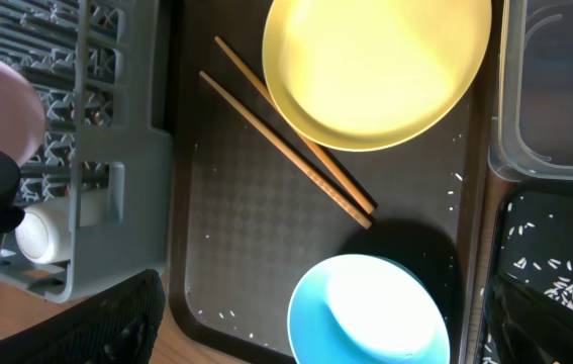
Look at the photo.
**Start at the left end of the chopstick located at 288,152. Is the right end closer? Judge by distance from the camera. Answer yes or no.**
yes

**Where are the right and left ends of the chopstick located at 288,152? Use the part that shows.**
369,226 and 200,71

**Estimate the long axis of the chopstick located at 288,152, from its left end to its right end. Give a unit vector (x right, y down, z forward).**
(0.66, 0.64, -0.38)

